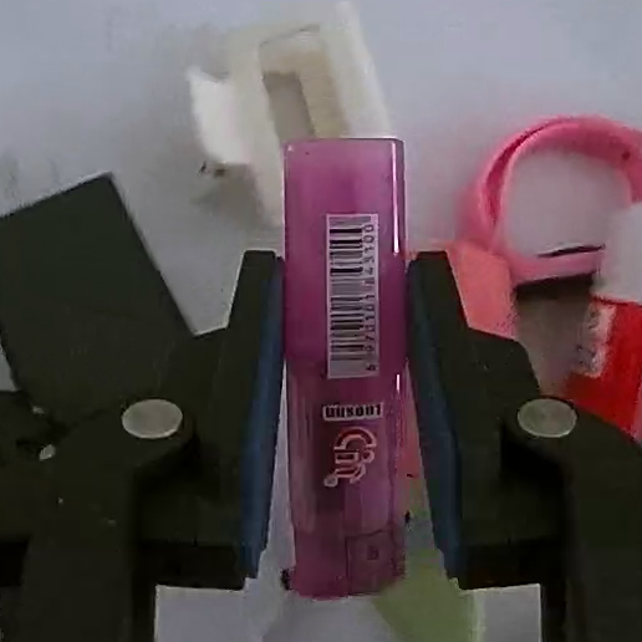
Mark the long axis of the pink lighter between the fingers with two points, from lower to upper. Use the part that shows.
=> (345, 597) and (343, 139)
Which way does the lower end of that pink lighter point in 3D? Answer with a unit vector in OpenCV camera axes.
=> (0.01, 0.99, 0.12)
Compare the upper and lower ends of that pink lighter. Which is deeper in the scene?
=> Lower.
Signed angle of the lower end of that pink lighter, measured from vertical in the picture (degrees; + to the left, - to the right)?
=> 0
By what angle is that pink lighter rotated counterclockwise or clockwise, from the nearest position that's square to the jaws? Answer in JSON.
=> {"direction": "CCW", "degrees": 1}
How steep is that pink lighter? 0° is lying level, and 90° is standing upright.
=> 16 degrees.
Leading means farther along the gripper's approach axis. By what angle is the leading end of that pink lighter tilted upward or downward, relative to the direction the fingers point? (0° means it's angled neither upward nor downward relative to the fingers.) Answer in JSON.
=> {"direction": "up", "degrees": 64}
